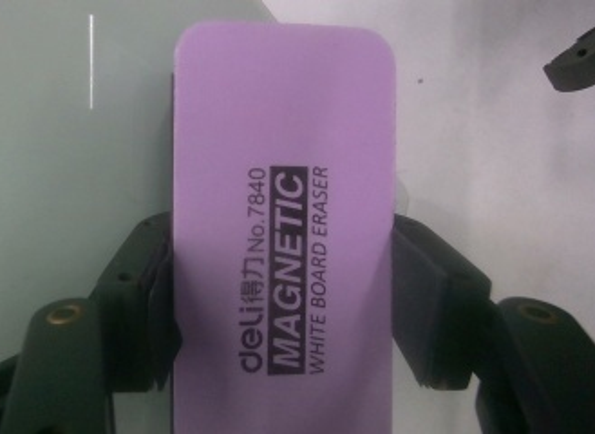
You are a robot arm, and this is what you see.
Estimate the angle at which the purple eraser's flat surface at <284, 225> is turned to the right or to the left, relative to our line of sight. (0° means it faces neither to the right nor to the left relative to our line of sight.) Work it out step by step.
Normal (right, down, forward): (0.21, 0.02, -0.98)
Result: 10 deg right
